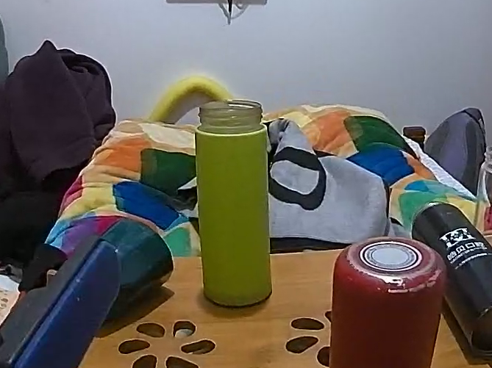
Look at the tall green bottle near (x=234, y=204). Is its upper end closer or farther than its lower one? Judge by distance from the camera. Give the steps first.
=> Ends: upper (x=234, y=100); lower (x=236, y=306)
Axis, lower to upper (right, down, forward): (0.00, -0.95, -0.32)
Result: closer
